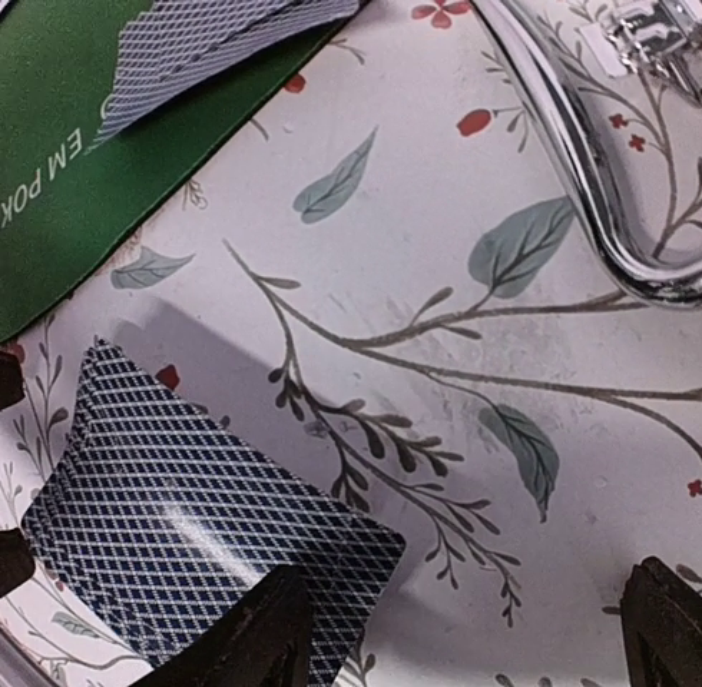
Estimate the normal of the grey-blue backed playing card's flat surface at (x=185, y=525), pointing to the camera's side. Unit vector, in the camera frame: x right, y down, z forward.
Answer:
(-0.16, -0.28, -0.95)
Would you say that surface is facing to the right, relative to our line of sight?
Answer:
No
